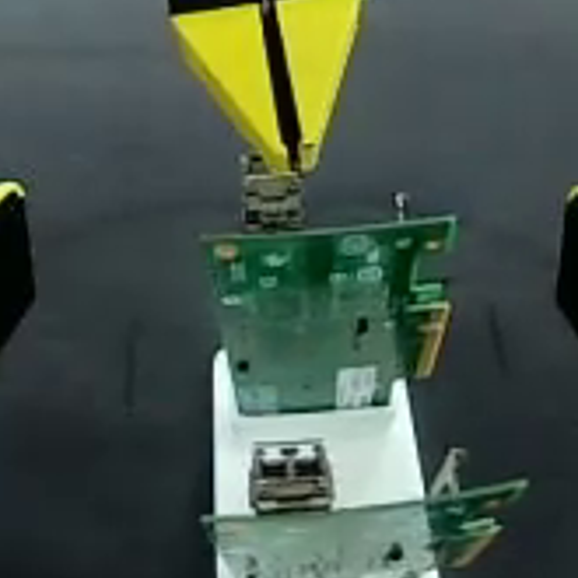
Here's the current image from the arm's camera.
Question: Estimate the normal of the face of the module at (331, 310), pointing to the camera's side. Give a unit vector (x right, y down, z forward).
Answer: [0.06, 0.84, -0.54]

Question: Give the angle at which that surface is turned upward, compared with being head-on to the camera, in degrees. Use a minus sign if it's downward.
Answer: -59

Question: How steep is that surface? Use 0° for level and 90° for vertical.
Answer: 90°

